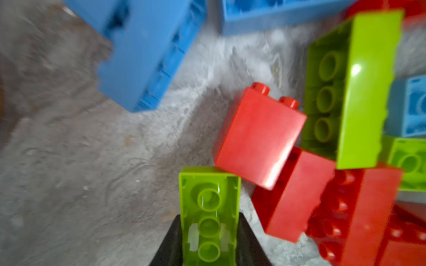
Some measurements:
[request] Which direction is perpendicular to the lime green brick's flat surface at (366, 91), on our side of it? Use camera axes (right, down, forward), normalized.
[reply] x=-0.01, y=0.18, z=-0.98
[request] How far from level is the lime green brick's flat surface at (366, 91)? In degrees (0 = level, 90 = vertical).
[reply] 1°
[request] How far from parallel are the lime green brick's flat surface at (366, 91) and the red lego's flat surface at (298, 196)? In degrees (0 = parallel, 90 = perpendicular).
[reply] 2°
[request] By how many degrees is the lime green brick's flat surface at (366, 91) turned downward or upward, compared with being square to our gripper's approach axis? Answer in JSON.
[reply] {"direction": "up", "degrees": 15}
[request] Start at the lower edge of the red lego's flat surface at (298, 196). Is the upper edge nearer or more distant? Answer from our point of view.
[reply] nearer
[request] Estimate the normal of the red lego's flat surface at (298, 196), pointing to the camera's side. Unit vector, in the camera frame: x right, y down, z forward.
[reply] x=-0.01, y=0.21, z=-0.98
